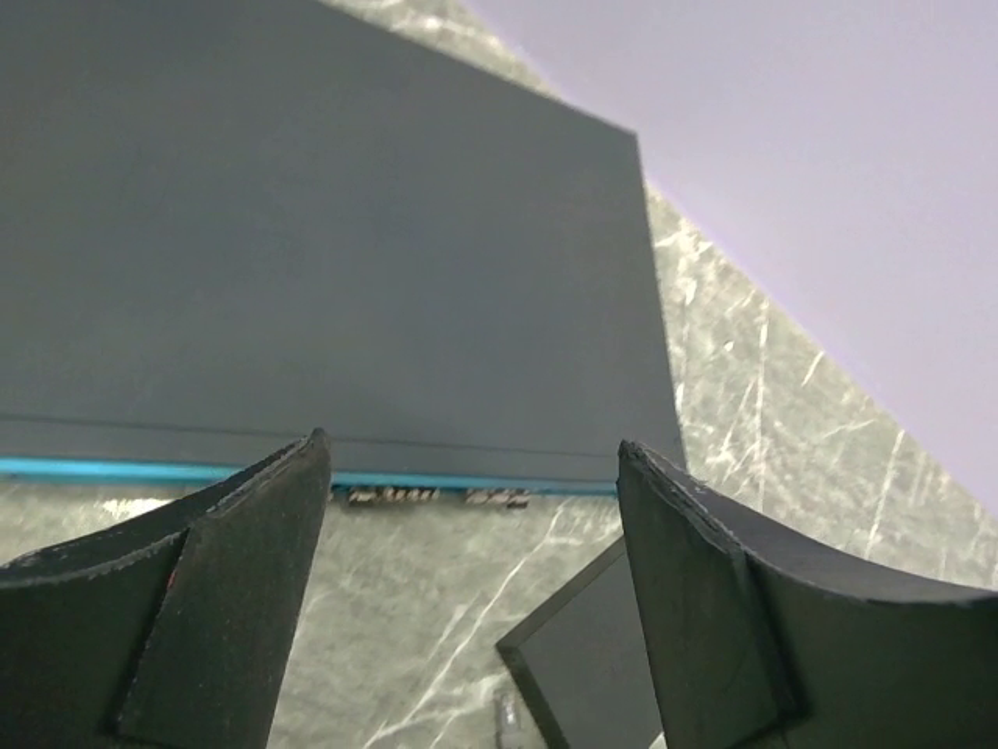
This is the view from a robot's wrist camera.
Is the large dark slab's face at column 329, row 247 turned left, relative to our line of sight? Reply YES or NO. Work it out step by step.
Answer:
Normal (right, down, forward): (0.52, -0.27, -0.81)
Result: NO
